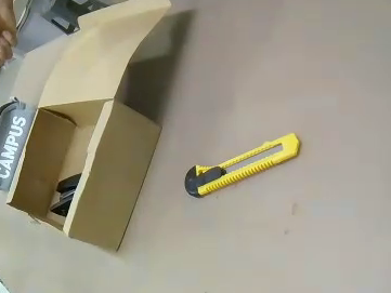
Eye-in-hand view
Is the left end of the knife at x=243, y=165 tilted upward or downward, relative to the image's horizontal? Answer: down
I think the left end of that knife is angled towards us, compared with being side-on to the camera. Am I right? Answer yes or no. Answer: no
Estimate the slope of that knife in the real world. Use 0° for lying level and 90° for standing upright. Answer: 2°
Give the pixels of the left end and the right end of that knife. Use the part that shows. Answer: x=185, y=189 and x=300, y=142
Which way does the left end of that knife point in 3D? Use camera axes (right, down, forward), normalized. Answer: [-0.79, 0.39, 0.47]
